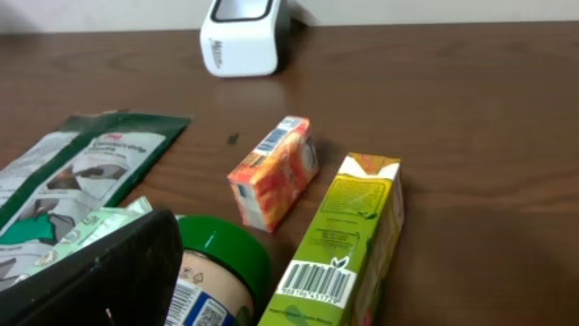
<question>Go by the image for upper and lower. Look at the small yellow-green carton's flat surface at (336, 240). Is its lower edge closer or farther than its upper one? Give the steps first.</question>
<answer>Normal (right, down, forward): [-0.19, -0.75, -0.63]
Result: Closer.</answer>
